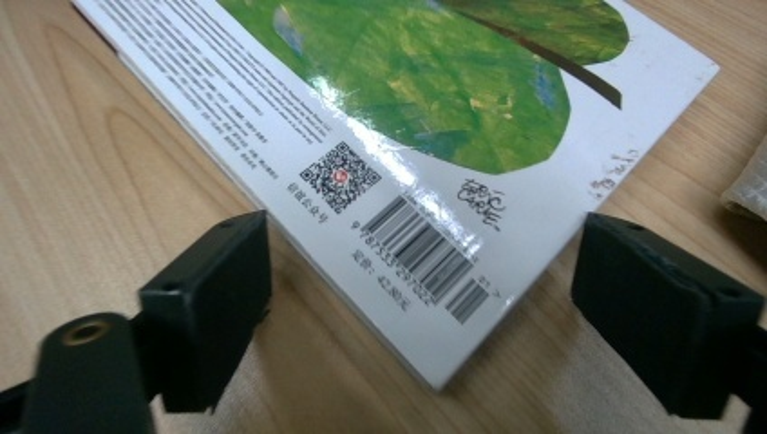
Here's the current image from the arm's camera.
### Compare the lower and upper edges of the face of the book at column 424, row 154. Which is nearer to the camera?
Lower

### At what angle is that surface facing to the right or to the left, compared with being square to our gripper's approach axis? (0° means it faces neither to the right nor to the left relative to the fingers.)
1 deg right

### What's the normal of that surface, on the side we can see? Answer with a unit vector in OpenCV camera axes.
[0.02, -0.41, -0.91]

